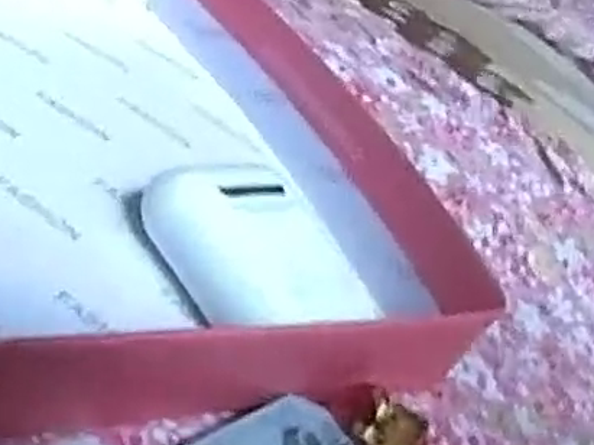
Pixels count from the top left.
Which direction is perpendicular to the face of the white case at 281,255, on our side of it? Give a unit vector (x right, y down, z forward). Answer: x=0.57, y=-0.66, z=-0.50
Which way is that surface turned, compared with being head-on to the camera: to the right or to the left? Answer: right
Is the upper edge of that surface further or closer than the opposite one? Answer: further
